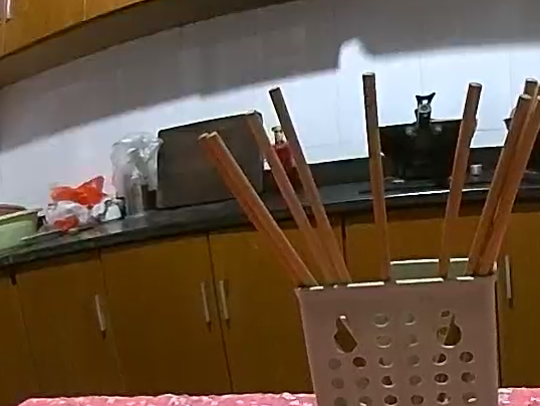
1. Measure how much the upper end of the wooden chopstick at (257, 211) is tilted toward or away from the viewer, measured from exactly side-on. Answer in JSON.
{"direction": "toward", "degrees": 16}
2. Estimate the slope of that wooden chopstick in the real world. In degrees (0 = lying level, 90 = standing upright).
59 degrees
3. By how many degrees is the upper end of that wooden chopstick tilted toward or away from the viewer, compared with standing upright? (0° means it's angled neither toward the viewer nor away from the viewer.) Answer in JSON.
{"direction": "toward", "degrees": 15}
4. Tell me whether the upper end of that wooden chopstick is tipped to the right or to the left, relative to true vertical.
left
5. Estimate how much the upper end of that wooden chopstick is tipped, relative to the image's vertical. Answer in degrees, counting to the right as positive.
-34
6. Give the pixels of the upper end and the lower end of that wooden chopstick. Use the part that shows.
(204, 133) and (311, 289)
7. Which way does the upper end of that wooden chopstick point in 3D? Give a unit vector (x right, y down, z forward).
(-0.55, -0.79, -0.27)
